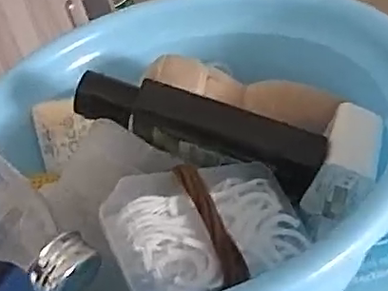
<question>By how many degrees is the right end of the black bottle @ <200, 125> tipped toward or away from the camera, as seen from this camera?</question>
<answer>toward the camera by 16 degrees</answer>
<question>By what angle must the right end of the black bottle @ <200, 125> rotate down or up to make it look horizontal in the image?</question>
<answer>turn it up by 16 degrees</answer>
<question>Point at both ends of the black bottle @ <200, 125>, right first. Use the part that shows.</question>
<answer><325, 161> and <76, 89></answer>
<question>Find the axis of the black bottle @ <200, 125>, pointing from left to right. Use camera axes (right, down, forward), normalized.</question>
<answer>[0.92, 0.27, -0.26]</answer>
